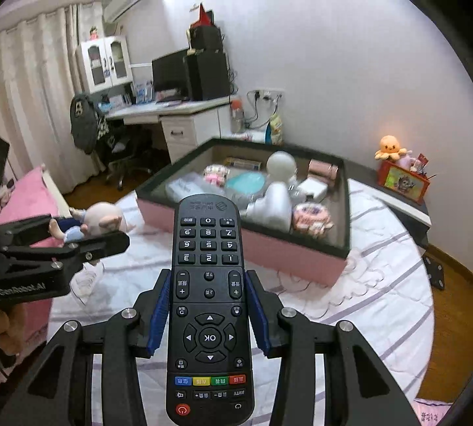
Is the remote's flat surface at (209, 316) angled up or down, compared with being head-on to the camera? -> Up.
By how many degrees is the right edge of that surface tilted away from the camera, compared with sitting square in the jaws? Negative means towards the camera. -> 2
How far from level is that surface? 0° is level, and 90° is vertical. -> 16 deg.
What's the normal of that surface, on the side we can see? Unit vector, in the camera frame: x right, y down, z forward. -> [0.15, -0.62, -0.77]
